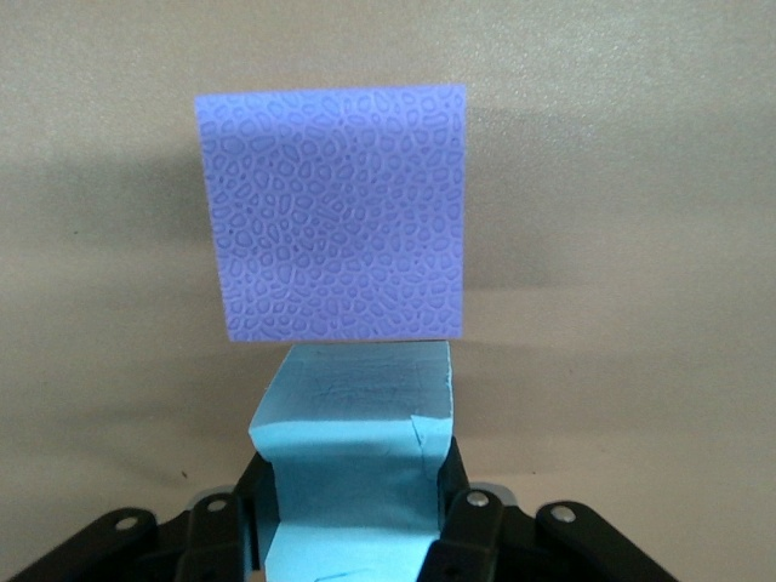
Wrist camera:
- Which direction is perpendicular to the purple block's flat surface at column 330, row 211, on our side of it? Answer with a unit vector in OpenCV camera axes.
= (-0.06, 0.30, -0.95)
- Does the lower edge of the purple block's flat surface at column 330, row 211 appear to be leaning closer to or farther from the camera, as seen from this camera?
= farther
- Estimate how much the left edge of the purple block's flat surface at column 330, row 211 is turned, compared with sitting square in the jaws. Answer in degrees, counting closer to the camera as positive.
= -4
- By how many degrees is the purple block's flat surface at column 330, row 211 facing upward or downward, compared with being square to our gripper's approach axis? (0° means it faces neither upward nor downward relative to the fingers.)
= 11° down
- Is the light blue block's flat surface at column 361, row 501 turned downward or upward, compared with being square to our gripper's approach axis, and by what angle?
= 7° down
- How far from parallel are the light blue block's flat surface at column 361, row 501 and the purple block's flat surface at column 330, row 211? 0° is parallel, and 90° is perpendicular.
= 4°
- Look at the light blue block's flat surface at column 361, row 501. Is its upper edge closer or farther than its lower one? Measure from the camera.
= closer
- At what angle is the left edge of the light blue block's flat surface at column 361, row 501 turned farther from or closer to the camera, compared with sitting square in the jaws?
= 3° farther
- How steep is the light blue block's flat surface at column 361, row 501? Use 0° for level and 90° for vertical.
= 5°
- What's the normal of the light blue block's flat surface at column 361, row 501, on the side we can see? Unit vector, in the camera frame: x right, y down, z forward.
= (-0.05, 0.23, -0.97)
